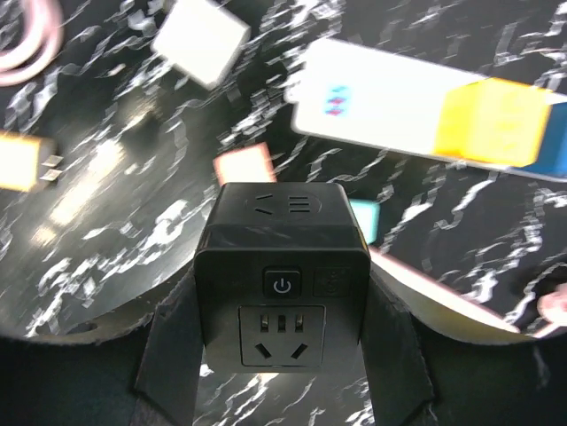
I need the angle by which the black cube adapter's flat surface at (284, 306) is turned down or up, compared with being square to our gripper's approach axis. Up by 28 degrees
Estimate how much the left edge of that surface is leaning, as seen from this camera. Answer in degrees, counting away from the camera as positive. 1
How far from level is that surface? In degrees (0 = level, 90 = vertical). 15 degrees
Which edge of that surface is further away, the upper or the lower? The lower edge
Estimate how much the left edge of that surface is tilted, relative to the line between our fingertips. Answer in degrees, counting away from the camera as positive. 1
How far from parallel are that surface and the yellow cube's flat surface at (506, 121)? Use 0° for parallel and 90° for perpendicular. 14 degrees
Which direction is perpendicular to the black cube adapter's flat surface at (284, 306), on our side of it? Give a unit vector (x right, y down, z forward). x=-0.02, y=0.37, z=-0.93
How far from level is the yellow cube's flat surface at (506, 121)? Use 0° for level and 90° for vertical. 4 degrees
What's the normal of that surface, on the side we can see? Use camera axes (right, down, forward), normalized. x=0.03, y=0.15, z=-0.99
